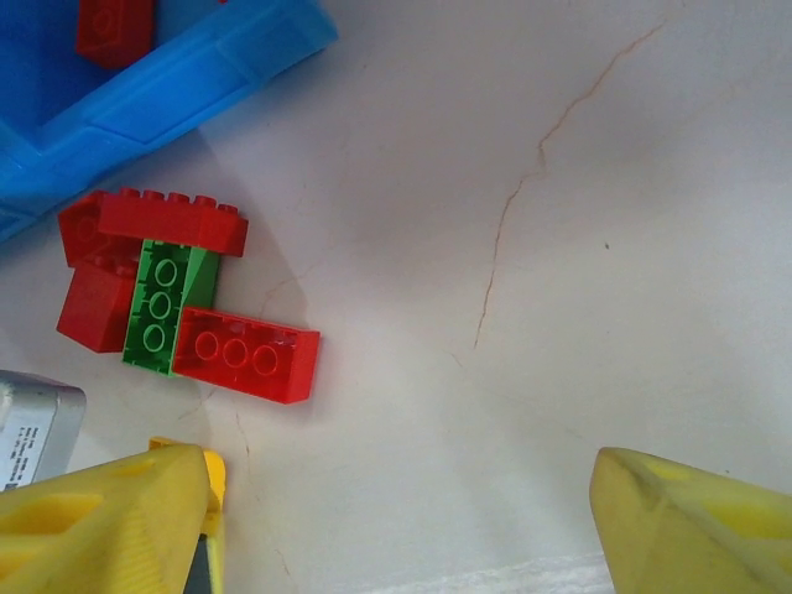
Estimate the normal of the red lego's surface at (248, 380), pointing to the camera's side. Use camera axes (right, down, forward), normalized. [-0.34, -0.15, -0.93]
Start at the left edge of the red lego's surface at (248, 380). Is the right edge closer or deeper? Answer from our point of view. closer
